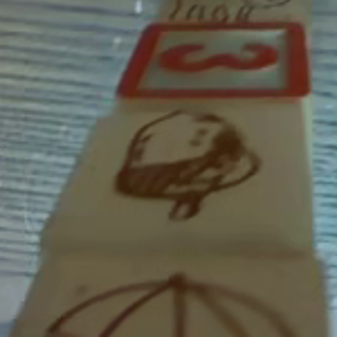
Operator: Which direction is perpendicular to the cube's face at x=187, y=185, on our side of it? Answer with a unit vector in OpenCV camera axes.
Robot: x=-0.09, y=-0.82, z=-0.57
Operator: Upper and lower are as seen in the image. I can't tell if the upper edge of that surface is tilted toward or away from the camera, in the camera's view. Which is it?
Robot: Away
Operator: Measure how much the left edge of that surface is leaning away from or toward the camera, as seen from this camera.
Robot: Away by 8°
